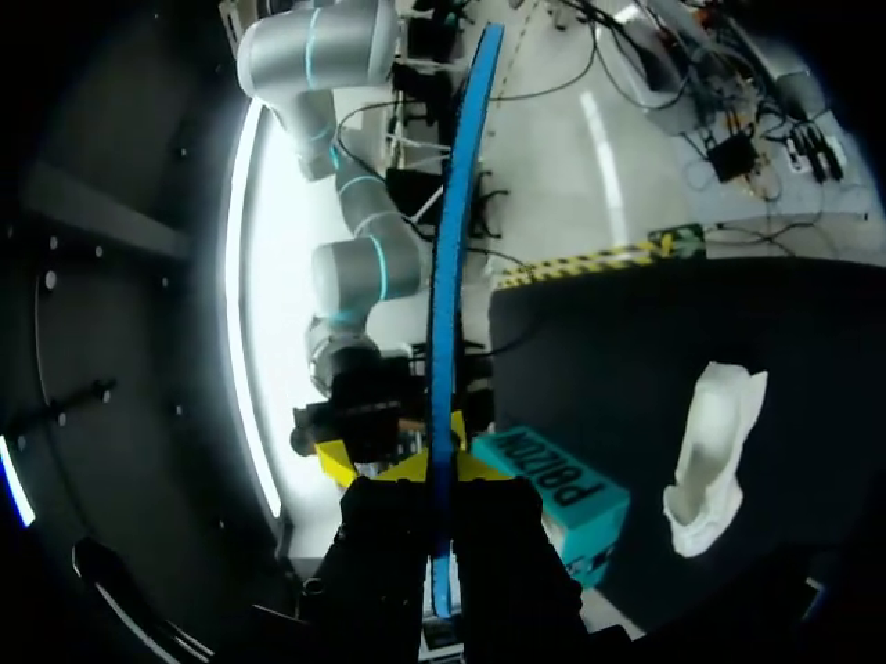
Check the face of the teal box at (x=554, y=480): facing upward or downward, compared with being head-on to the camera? Up
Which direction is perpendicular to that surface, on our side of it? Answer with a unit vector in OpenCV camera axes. (-0.08, -0.99, -0.10)
